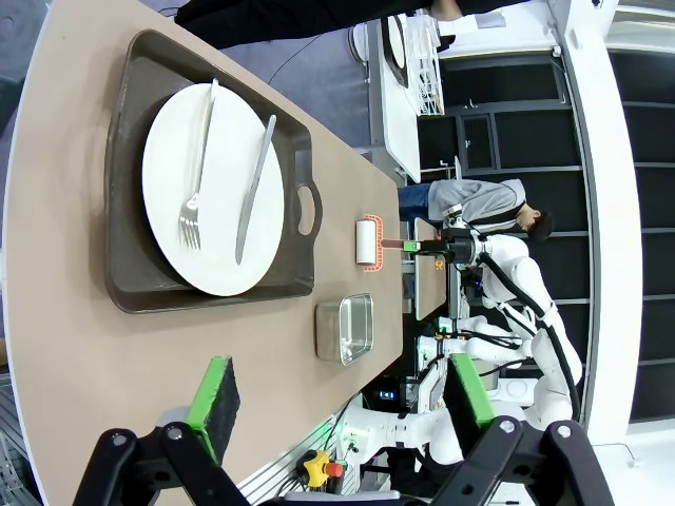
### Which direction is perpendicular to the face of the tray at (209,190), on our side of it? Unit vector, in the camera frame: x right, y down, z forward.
(0.93, -0.02, -0.37)

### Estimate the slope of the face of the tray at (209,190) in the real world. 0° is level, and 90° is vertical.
2 deg

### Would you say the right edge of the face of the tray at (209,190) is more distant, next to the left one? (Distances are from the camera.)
yes

